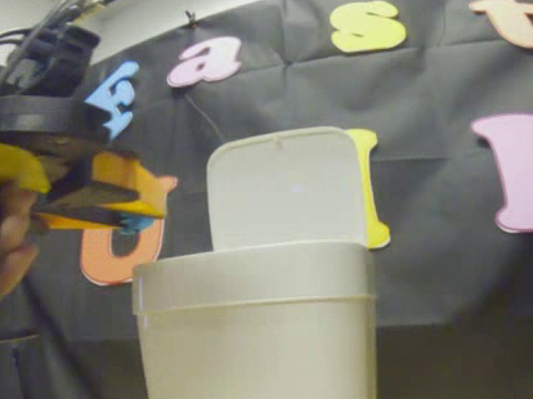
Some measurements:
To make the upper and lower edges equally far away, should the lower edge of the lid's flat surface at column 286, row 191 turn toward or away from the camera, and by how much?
turn it 17° away from the camera
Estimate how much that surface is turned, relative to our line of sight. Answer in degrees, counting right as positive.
-17
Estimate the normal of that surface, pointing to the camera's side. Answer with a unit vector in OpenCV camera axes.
(-0.32, -0.26, -0.91)
